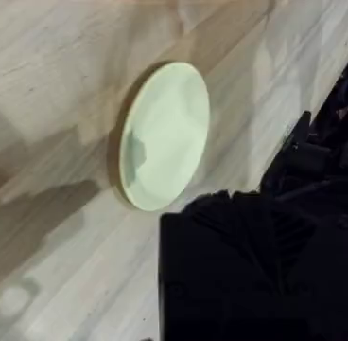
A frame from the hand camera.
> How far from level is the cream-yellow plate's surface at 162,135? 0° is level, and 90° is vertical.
4°
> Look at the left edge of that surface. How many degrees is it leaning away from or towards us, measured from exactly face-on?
Towards by 54°
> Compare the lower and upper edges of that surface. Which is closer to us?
Upper
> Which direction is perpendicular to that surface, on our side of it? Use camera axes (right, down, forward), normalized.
x=0.79, y=0.33, z=-0.51
